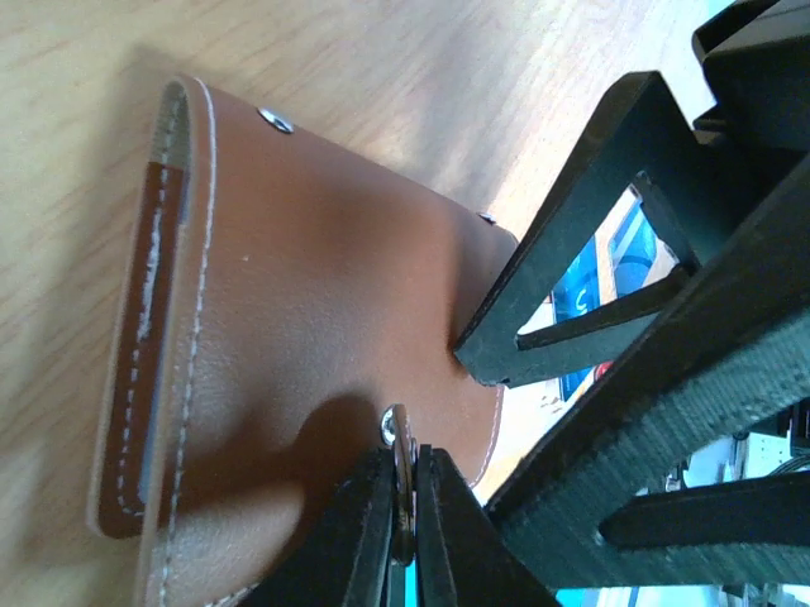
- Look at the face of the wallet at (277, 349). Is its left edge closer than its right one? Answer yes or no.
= yes
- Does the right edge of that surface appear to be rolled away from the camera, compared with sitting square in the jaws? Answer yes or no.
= yes
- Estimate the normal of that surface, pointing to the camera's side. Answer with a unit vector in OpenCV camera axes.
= [0.80, 0.02, -0.60]
